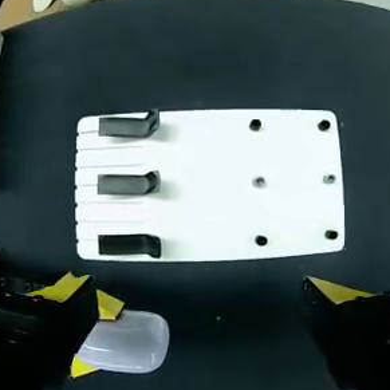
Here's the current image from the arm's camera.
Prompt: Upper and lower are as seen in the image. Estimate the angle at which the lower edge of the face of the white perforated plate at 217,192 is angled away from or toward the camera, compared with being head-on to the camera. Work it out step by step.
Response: Normal (right, down, forward): (-0.04, -0.03, -1.00)
Result: 3 degrees toward.

